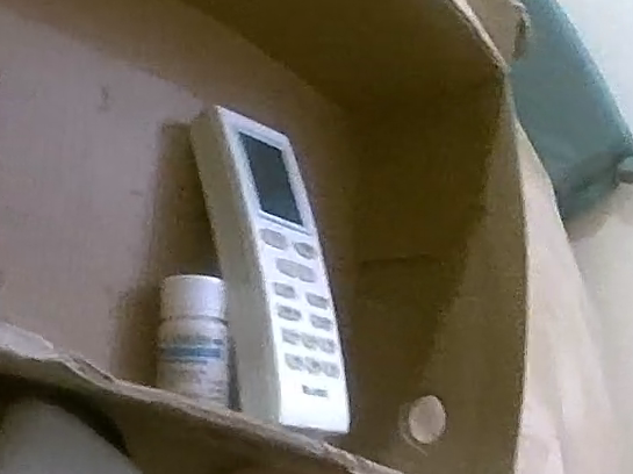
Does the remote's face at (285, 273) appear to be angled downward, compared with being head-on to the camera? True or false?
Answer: False
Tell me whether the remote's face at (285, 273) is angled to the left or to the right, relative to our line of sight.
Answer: Right
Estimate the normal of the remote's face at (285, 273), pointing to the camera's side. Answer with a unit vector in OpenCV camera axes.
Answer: x=0.77, y=-0.40, z=-0.50
